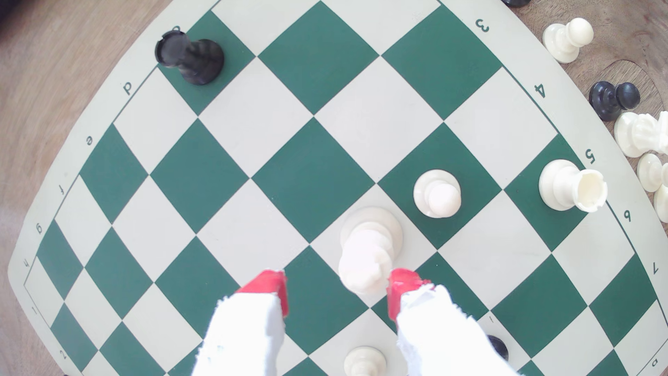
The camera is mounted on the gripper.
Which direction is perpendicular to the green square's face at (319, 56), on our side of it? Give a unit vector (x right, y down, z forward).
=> (-0.13, 0.07, -0.99)
